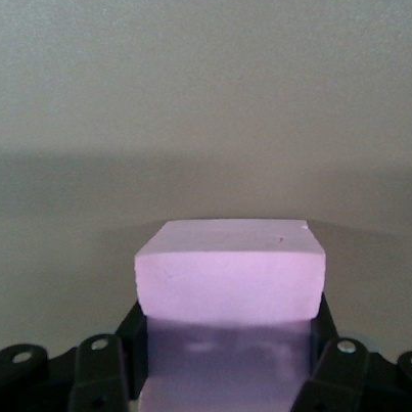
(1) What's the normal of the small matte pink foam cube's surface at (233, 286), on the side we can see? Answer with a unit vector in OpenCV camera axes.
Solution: [-0.08, 0.19, -0.98]
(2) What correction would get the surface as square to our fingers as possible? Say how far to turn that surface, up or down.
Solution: turn it 1 degree up
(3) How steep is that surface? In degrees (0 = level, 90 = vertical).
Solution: 6 degrees
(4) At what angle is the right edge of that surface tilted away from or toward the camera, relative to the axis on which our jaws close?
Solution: 3 degrees away
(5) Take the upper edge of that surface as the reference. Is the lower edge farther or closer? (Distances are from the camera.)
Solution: farther
